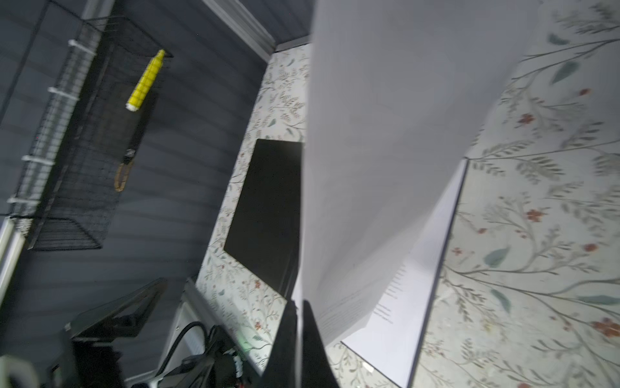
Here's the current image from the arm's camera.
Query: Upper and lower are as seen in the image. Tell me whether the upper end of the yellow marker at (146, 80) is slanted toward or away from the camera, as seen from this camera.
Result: Away.
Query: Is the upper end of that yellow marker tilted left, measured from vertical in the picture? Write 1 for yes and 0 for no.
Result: 0
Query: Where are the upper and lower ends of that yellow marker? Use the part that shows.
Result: (163, 50) and (130, 110)
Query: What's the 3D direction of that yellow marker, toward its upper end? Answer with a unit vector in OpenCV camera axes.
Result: (0.36, -0.92, 0.17)
